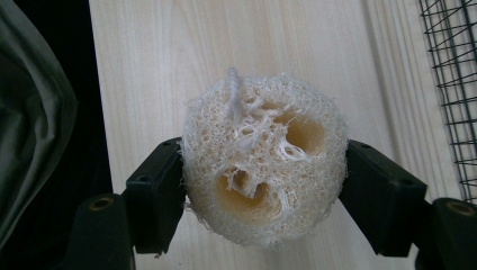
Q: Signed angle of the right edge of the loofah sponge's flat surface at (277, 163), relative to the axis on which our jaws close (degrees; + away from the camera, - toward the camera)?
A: 3
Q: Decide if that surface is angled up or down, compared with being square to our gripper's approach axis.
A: Up.
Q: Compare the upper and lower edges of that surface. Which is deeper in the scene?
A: Lower.
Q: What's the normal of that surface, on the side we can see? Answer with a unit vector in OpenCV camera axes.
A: [0.07, 0.07, -1.00]
